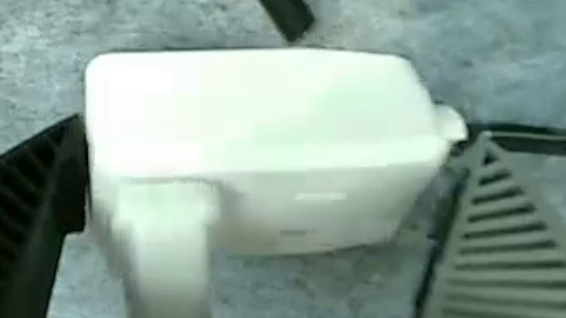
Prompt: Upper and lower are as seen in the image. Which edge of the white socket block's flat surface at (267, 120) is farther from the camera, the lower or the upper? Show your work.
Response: Normal (right, down, forward): x=0.08, y=-0.32, z=-0.94
Result: the upper edge

